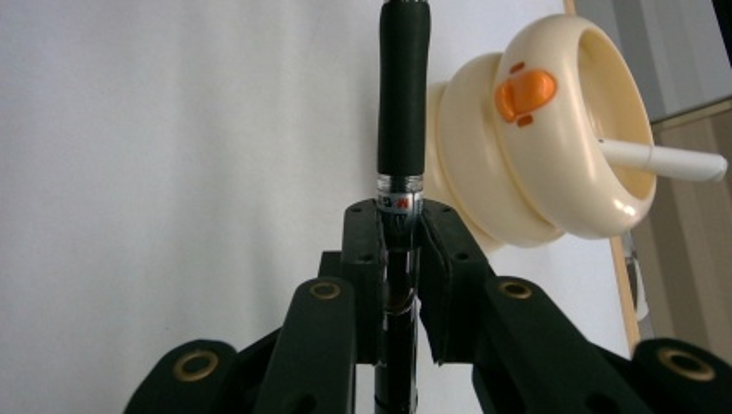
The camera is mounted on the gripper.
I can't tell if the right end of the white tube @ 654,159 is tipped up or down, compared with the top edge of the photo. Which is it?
Down.
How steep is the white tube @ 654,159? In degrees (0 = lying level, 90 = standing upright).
49°.
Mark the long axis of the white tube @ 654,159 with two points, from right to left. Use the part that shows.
725,171 and 595,148
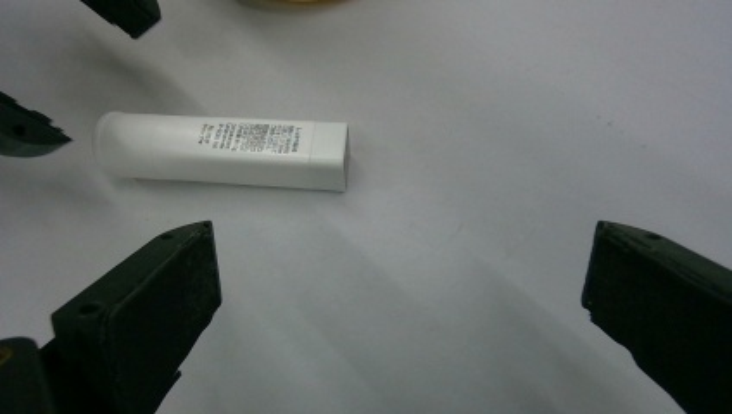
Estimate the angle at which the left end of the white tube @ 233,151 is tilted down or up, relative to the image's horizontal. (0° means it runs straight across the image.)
3° up.
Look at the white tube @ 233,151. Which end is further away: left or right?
Left.
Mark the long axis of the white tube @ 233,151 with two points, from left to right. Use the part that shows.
94,144 and 347,157
